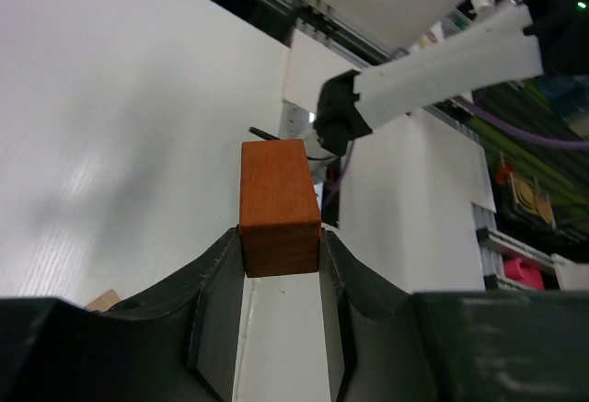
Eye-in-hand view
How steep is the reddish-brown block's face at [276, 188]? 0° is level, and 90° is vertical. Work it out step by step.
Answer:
Normal (right, down, forward): (-0.03, -0.76, -0.65)
Up: (0.51, -0.38, -0.77)
Result: 40°
